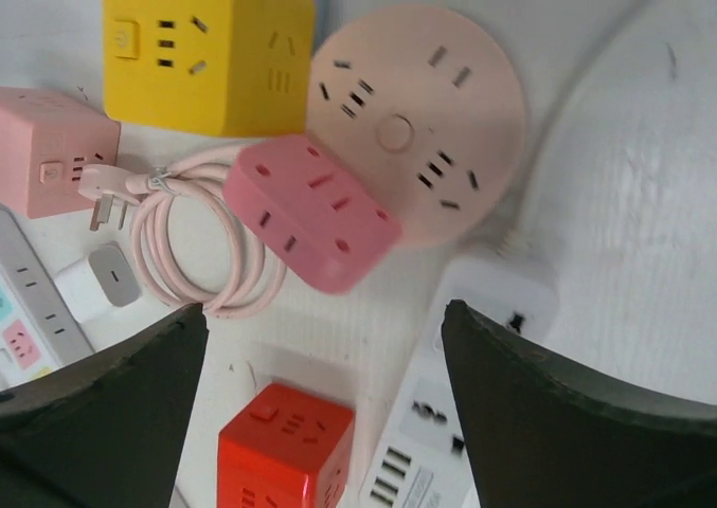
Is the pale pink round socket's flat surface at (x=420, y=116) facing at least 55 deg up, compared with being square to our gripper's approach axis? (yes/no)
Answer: No.
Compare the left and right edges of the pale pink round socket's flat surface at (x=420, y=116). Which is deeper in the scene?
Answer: The left edge.
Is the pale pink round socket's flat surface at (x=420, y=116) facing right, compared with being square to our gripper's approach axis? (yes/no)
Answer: No.
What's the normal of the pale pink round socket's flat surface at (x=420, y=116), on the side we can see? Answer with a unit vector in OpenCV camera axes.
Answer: (-0.33, 0.24, -0.91)
